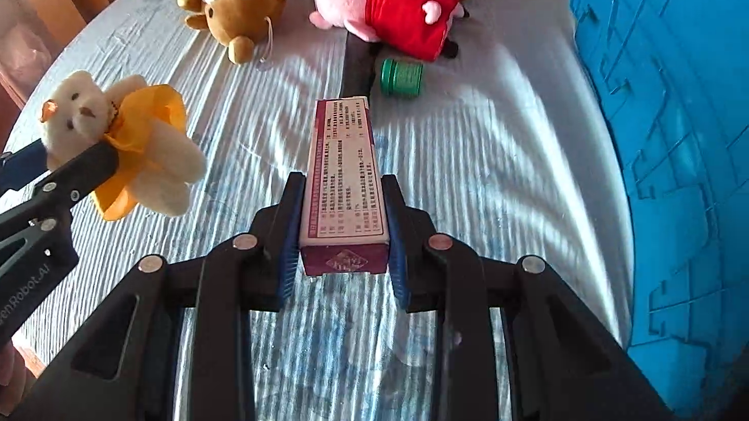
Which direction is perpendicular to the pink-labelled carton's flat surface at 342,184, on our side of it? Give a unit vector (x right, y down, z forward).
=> [0.00, -0.66, -0.75]
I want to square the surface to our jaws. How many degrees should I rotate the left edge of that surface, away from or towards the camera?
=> turn it towards the camera by 4 degrees
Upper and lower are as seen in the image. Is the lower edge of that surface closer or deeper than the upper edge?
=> closer
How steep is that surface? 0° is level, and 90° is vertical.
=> 24 degrees
